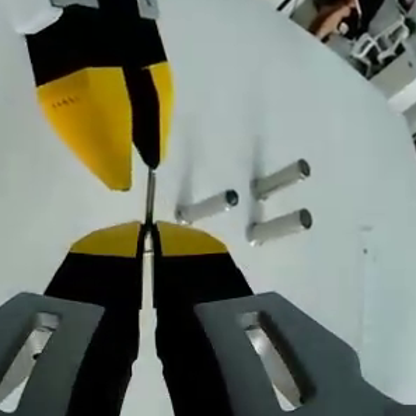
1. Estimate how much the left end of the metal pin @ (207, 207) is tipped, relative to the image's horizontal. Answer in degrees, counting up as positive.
-19
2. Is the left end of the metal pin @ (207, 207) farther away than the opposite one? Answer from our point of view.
Yes.
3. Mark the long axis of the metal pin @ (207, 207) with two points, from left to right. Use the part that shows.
(175, 218) and (238, 196)
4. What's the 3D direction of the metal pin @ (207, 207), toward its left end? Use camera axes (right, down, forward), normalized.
[-0.60, 0.20, 0.77]
